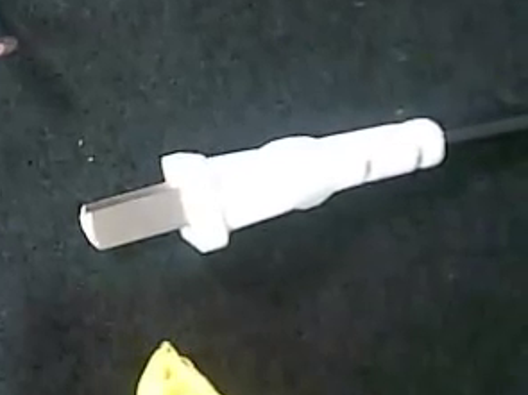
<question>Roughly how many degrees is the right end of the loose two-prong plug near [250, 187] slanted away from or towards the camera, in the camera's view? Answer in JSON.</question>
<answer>{"direction": "away", "degrees": 12}</answer>
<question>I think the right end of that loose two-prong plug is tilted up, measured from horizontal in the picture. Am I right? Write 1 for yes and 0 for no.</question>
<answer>1</answer>
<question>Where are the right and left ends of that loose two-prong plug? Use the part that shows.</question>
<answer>[447, 135] and [82, 231]</answer>
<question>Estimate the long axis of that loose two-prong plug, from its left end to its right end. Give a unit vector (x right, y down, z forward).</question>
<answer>(0.94, -0.26, 0.22)</answer>
